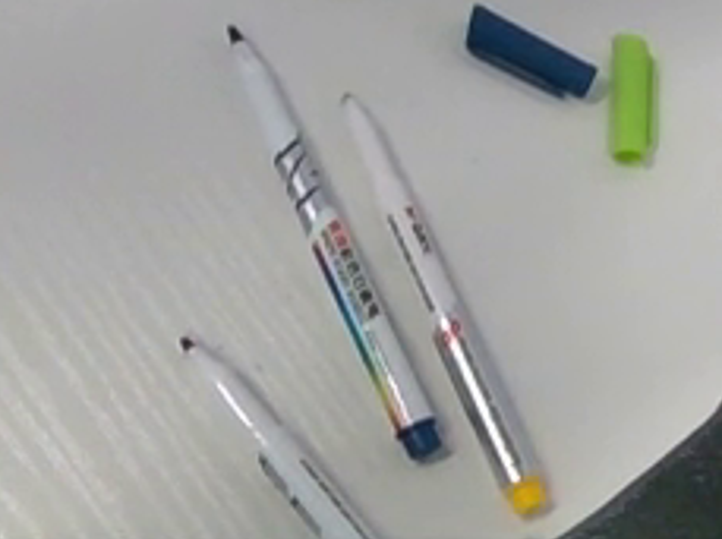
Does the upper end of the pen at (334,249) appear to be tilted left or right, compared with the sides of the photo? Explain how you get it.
Ends: upper (234,26); lower (430,462)
Result: left

